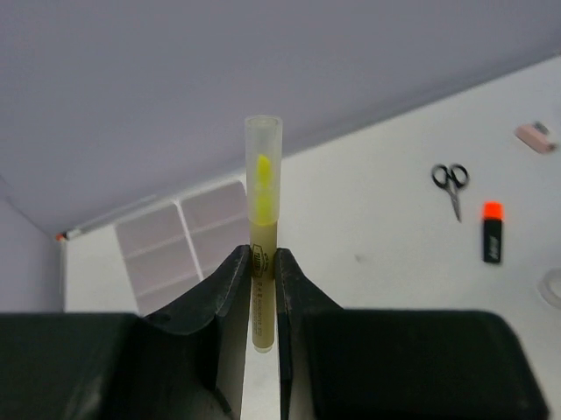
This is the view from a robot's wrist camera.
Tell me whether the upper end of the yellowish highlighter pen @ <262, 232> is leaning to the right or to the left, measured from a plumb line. To the right
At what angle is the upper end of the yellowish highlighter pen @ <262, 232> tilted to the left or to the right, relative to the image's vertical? 1° to the left
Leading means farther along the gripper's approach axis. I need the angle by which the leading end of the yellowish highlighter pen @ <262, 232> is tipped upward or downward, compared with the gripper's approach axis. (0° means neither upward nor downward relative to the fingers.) 69° upward
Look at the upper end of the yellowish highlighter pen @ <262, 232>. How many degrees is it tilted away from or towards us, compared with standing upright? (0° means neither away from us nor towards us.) 21° away from us
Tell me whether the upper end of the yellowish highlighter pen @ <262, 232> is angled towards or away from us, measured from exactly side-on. Towards us
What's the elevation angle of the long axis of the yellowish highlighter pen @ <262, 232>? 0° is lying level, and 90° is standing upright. 63°
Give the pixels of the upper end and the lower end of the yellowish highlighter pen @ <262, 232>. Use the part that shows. <261, 115> and <264, 352>
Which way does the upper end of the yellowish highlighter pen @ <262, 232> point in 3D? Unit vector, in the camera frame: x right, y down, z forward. x=0.02, y=-0.88, z=-0.48
